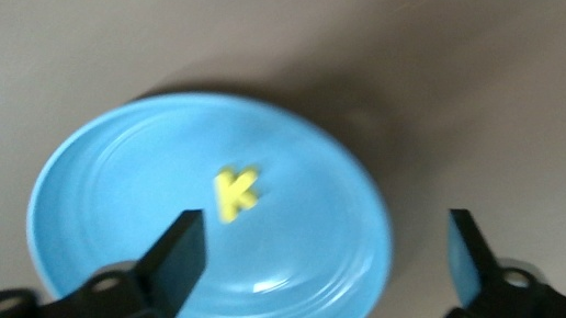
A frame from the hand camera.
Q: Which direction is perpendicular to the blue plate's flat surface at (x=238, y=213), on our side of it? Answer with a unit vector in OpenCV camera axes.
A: (-0.15, 0.56, -0.82)
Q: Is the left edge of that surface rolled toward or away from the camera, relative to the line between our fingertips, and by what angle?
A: 1 deg away
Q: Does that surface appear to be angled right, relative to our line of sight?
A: no
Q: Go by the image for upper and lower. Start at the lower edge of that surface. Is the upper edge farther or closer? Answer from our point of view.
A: closer
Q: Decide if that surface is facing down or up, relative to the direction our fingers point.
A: down
